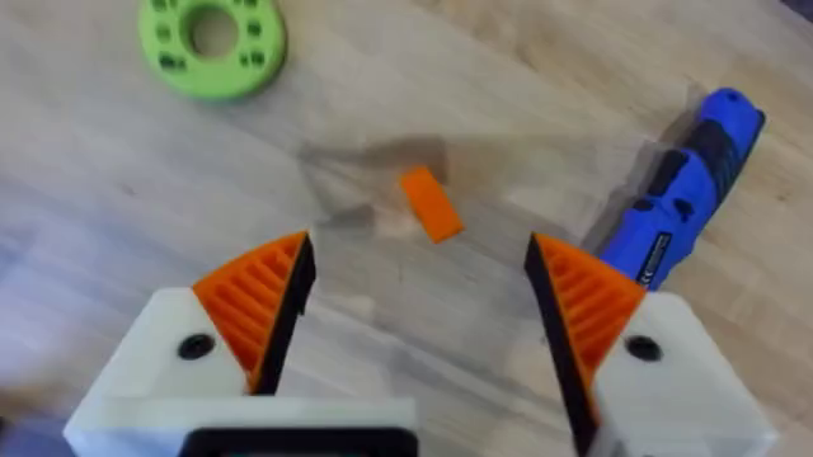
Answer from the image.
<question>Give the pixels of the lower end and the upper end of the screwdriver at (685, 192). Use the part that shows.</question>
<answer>(627, 277) and (750, 95)</answer>
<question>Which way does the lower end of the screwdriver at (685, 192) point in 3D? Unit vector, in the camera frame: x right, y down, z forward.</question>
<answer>x=-0.56, y=0.83, z=0.02</answer>
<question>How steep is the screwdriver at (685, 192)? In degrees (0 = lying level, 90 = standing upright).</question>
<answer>3 degrees</answer>
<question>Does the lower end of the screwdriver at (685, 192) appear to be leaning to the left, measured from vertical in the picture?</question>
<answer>yes</answer>
